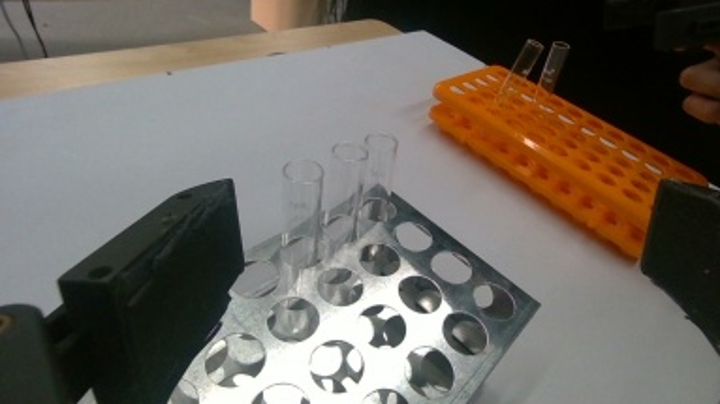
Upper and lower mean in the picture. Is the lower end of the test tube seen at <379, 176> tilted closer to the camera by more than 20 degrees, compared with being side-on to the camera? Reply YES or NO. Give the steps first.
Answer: Ends: lower <374, 219>; upper <383, 133>
Axis, upper to lower (right, down, forward): x=-0.05, y=0.73, z=0.68
Result: NO
